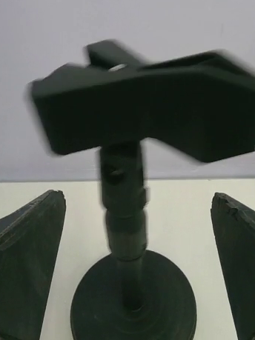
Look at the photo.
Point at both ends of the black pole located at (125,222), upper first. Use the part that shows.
(118,142) and (133,310)
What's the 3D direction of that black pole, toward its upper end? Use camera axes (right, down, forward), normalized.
(-0.05, -0.74, -0.67)
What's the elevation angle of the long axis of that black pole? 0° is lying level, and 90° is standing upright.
86°
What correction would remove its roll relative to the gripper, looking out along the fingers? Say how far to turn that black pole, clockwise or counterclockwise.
turn it clockwise by 1°
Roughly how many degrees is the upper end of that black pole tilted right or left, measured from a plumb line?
left by 4°
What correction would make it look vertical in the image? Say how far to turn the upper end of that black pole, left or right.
turn it right by 5°
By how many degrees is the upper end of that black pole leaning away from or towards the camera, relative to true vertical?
0°
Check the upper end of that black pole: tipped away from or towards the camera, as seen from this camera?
towards
